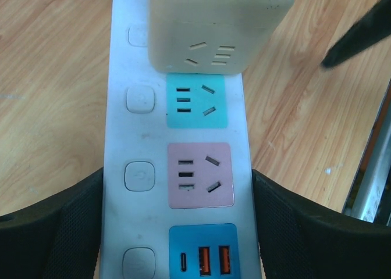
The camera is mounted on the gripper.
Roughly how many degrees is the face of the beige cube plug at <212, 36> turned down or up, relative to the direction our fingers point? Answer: 24 degrees down
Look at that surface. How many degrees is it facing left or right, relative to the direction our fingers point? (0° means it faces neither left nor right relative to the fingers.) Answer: 0 degrees
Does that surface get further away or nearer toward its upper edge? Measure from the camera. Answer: Nearer
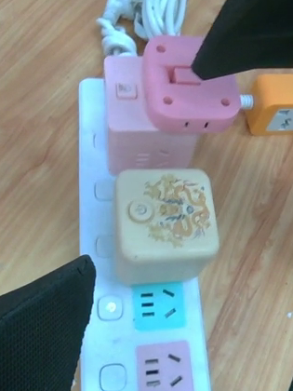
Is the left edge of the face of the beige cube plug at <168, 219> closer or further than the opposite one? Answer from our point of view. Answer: Closer
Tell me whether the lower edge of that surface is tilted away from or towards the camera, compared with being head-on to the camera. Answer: Towards
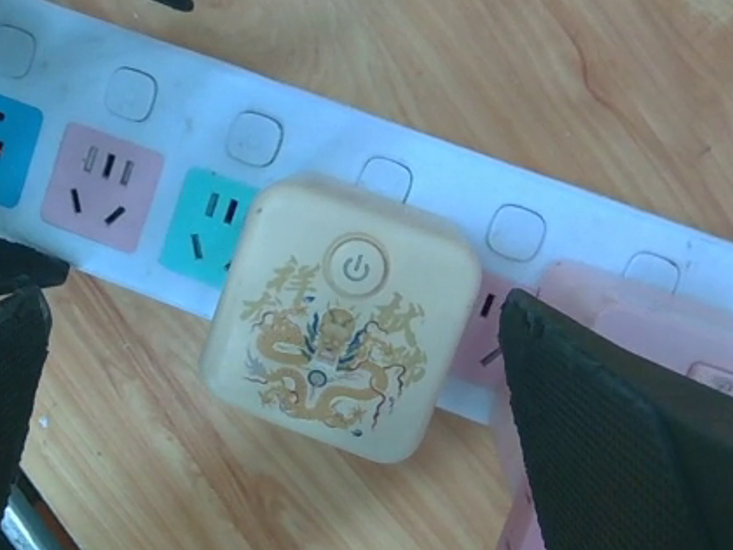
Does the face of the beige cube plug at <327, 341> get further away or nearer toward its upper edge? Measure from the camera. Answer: Nearer
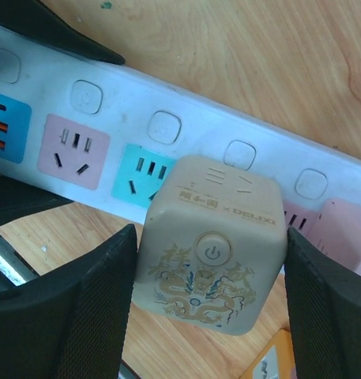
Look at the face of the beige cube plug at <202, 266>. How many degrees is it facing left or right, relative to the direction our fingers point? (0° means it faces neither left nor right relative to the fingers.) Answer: 4 degrees left
